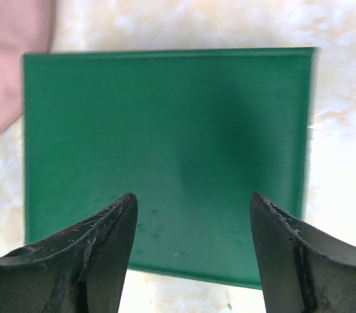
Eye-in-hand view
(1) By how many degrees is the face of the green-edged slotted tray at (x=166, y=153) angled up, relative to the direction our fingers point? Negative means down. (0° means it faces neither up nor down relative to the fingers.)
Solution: 44
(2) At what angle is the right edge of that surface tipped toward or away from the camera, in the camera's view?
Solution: 20° toward the camera
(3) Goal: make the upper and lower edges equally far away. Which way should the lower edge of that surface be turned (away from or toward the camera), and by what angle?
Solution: turn it 5° toward the camera
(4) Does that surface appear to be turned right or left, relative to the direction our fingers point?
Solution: left
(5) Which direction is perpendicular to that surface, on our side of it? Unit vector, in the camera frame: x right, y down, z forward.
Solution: (-0.30, 0.09, -0.95)
